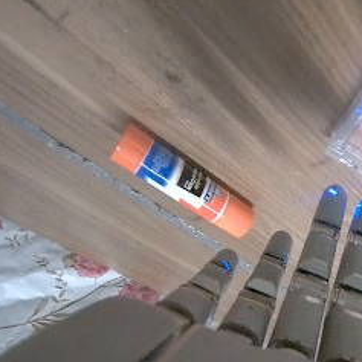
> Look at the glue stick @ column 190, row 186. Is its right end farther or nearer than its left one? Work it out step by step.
Ends: right column 249, row 228; left column 121, row 137
Axis, left to right (right, down, forward): [0.83, 0.54, 0.15]
Result: farther
